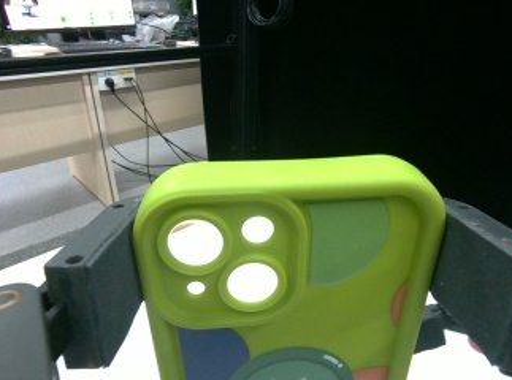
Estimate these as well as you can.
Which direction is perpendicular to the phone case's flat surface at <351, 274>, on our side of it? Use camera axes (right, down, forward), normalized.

x=0.06, y=0.33, z=-0.94

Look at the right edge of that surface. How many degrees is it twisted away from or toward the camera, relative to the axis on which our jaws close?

Away from the camera by 4 degrees

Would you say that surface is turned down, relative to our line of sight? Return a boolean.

True

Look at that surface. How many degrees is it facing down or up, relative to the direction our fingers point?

Down by 2 degrees

